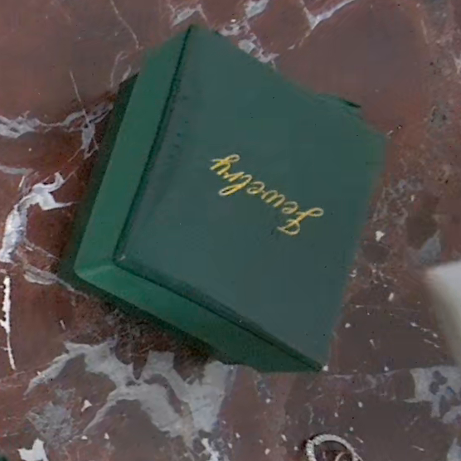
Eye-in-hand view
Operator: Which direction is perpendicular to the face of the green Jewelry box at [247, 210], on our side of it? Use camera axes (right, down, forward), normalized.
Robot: x=0.75, y=-0.18, z=-0.63
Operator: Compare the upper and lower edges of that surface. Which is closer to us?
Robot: lower
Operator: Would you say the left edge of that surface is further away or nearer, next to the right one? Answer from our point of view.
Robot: nearer
